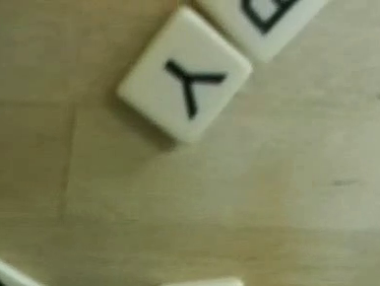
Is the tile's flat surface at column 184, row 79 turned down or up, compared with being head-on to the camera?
Down
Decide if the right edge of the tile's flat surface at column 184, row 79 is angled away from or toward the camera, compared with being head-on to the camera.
Away from the camera
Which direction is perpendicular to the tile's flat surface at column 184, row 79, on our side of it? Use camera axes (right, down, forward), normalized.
[0.30, 0.23, -0.93]
